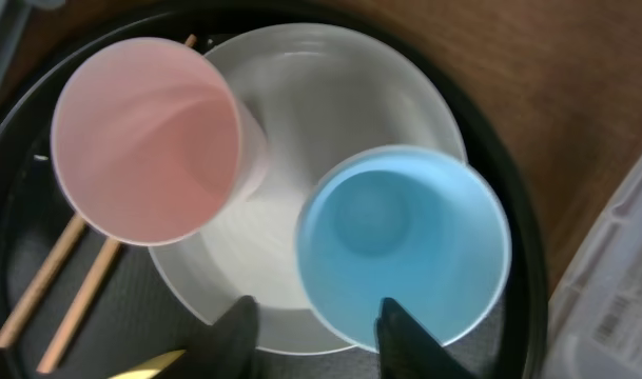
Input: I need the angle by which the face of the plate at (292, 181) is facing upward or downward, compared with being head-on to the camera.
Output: Down by 2°
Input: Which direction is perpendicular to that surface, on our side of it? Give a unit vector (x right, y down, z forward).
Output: [-0.06, 0.05, -1.00]
